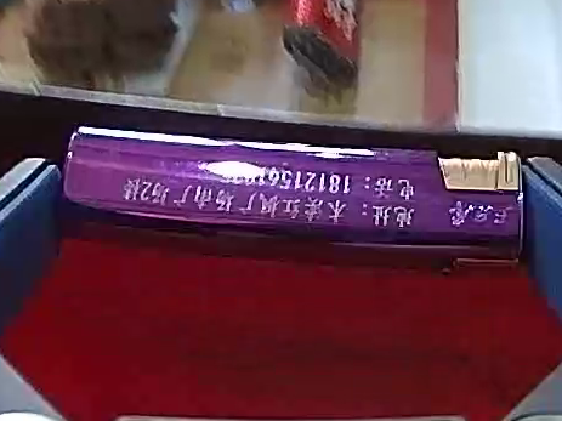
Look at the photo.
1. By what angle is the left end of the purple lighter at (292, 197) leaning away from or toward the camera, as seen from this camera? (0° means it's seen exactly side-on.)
5 degrees away
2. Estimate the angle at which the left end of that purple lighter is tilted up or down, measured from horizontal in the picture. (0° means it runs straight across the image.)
7 degrees up
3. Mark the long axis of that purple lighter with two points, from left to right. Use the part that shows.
(64, 163) and (522, 221)
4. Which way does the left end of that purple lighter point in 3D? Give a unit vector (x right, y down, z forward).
(-0.99, -0.13, 0.09)
